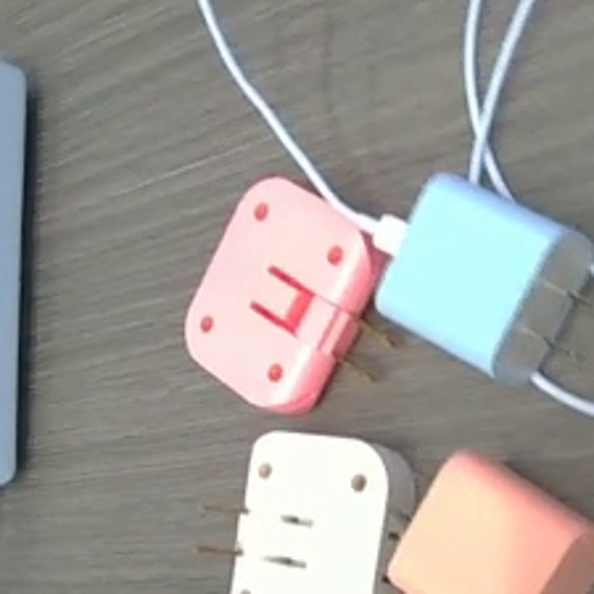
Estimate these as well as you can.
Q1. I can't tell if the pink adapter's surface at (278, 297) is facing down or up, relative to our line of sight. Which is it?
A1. Up.

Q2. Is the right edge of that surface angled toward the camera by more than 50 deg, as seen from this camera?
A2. No.

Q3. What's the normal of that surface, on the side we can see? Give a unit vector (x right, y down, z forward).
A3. (-0.61, -0.25, -0.75)

